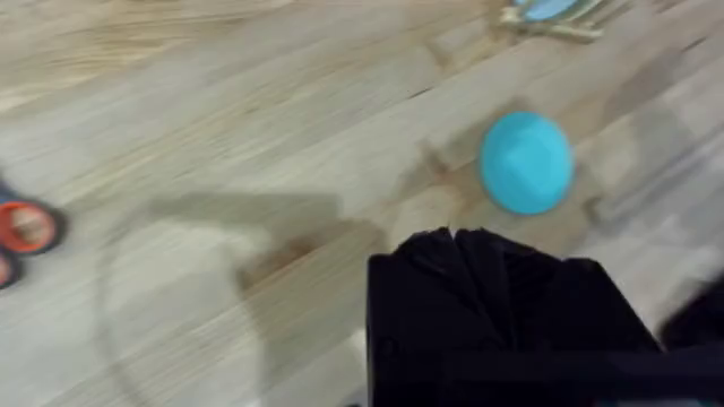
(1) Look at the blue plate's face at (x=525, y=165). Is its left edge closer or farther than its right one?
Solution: closer
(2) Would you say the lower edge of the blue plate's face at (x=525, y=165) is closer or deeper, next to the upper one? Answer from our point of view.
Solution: closer
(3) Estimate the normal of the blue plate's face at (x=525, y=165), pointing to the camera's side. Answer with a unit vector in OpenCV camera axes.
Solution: (0.25, -0.09, -0.97)
